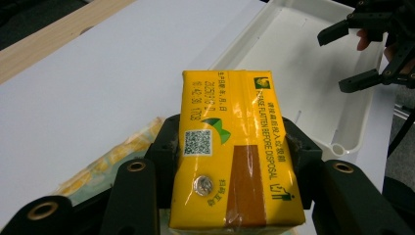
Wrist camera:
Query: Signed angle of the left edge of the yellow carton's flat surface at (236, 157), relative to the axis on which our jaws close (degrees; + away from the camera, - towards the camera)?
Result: -3
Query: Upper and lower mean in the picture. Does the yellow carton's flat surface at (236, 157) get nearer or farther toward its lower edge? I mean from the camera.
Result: Nearer
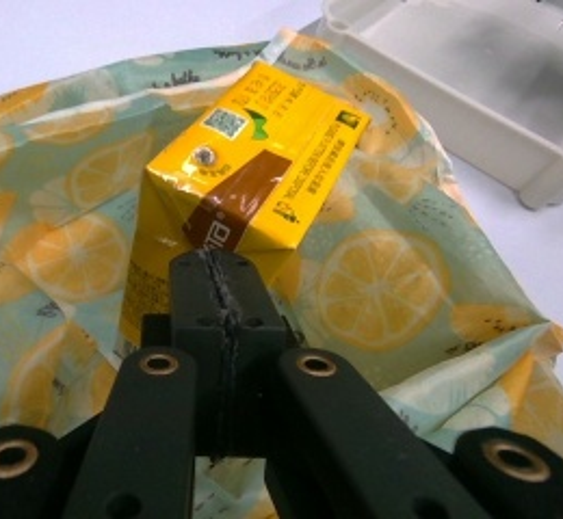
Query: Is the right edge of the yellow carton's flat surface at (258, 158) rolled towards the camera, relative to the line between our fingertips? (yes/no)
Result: No
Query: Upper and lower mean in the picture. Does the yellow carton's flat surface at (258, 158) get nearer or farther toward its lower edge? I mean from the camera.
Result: Nearer
